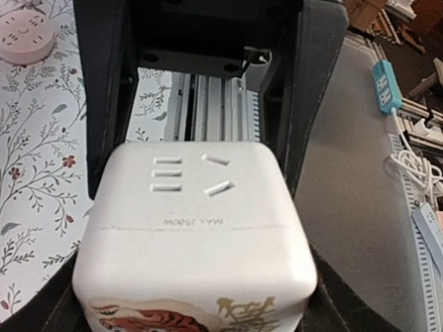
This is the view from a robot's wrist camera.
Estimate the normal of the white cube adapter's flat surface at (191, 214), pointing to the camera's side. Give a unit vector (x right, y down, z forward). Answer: x=0.06, y=-0.80, z=-0.60
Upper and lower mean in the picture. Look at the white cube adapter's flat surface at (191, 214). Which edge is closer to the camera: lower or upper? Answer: the lower edge
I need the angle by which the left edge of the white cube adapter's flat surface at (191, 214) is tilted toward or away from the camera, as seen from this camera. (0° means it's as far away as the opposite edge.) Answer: toward the camera by 1°
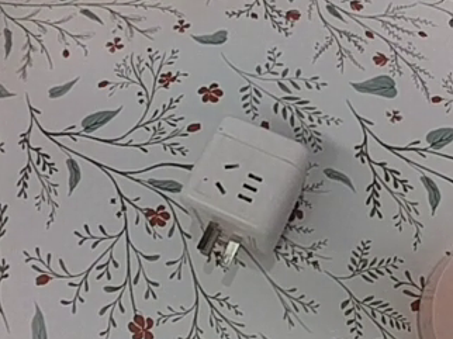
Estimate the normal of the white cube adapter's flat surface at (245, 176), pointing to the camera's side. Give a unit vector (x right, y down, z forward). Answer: x=-0.08, y=-0.35, z=-0.93
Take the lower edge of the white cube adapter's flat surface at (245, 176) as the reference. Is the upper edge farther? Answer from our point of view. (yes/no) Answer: yes
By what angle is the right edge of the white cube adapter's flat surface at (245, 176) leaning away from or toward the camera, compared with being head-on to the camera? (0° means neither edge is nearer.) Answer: toward the camera by 3°
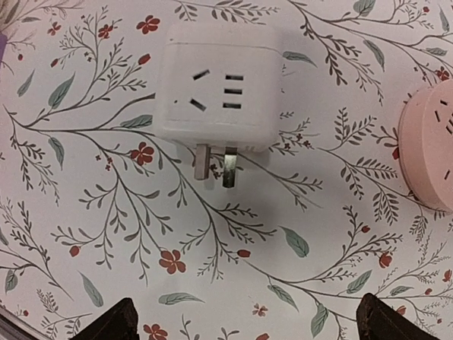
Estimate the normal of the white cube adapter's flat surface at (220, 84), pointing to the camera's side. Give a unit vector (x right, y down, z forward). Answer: x=-0.03, y=0.00, z=-1.00
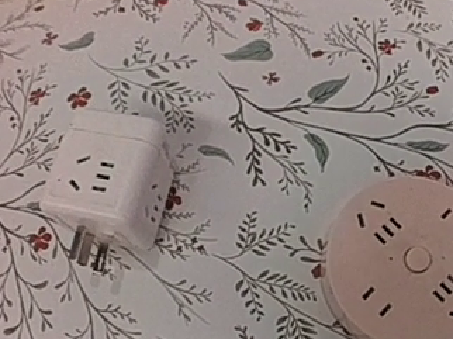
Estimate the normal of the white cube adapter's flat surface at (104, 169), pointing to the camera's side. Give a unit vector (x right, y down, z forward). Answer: x=-0.07, y=-0.40, z=-0.92
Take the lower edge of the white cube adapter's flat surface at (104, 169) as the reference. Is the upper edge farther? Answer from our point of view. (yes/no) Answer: yes
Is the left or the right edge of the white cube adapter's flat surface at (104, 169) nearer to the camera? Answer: the right edge
